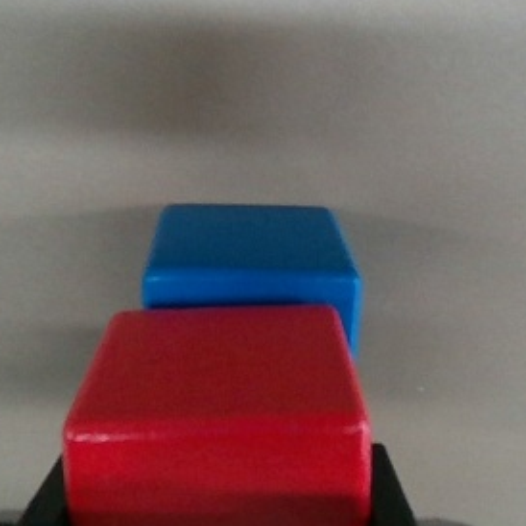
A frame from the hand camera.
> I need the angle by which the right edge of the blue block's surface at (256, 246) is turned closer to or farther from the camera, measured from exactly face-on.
6° farther from the camera
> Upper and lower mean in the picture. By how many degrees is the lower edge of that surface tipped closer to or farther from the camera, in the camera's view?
67° closer to the camera
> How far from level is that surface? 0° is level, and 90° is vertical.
88°
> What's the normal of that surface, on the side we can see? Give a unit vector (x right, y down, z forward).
[0.05, -0.91, -0.41]
